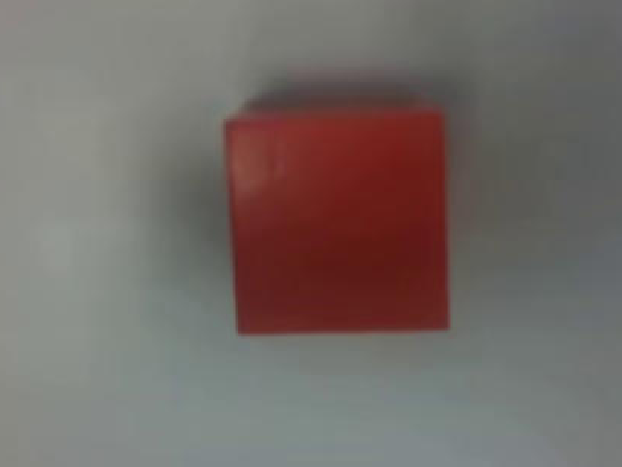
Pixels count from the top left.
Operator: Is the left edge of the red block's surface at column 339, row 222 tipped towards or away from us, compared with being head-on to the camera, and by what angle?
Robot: 0 degrees
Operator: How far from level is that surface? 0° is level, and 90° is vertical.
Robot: 2 degrees
